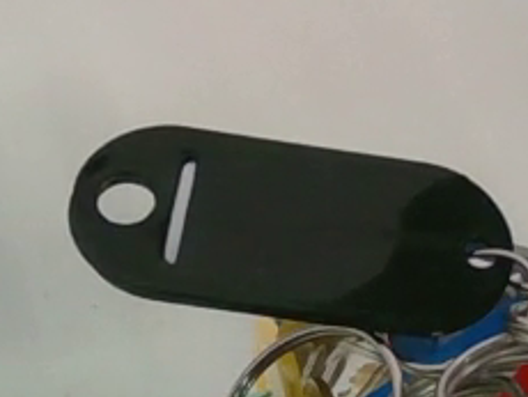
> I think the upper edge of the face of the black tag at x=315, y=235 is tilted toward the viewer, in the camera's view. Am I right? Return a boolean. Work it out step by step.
Normal (right, down, forward): [0.12, -0.38, -0.91]
Result: False
